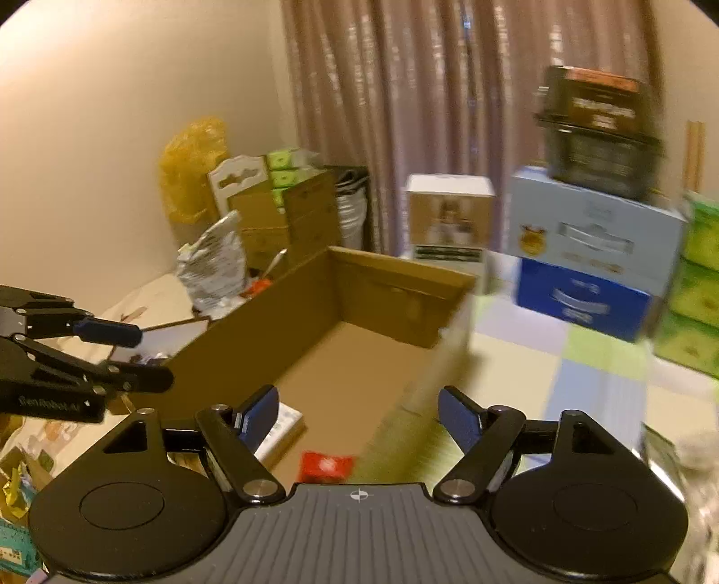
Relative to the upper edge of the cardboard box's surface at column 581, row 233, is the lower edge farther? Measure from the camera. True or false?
True.
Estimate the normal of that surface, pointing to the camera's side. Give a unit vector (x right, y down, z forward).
(-0.59, 0.46, -0.66)
